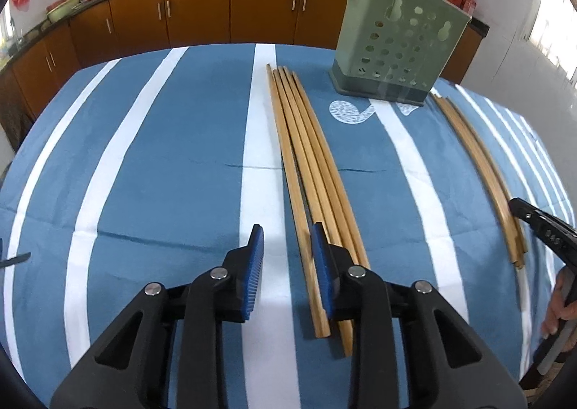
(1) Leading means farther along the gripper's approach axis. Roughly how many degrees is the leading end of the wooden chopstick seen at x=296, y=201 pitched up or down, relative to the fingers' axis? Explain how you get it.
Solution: Ends: upper x=269, y=64; lower x=322, y=337
Axis, lower to upper (right, down, forward): x=-0.16, y=-0.89, z=0.42
Fingers: x=-0.01, y=-0.39, z=0.92
Result: Up by 42 degrees
